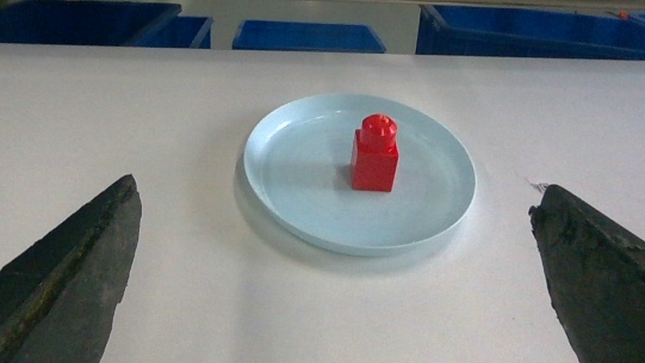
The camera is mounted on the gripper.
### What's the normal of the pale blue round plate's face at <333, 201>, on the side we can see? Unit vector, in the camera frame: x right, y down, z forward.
[0.06, -0.72, -0.69]

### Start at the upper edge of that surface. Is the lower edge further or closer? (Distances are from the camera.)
closer

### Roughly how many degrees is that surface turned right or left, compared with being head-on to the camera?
right by 6 degrees

